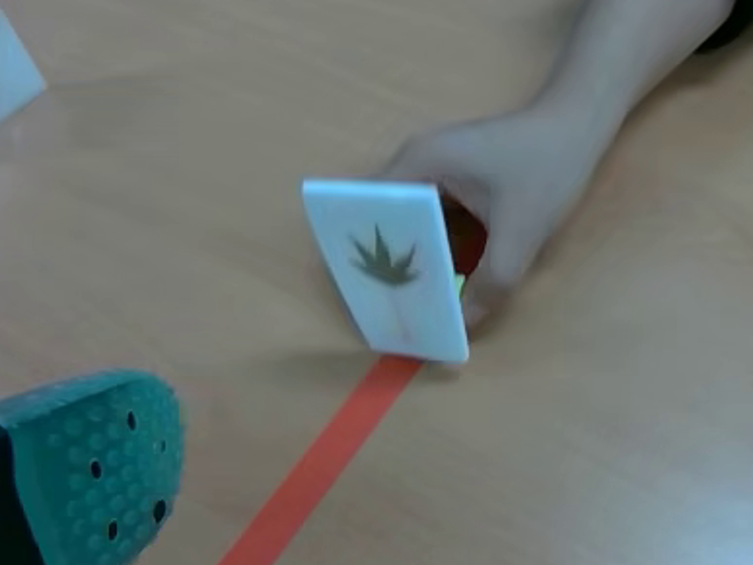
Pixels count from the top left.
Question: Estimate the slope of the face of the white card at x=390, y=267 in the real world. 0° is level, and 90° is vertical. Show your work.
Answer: Normal (right, down, forward): [-0.36, 0.67, -0.65]
Up: [-0.17, -0.64, -0.75]
Result: 83°

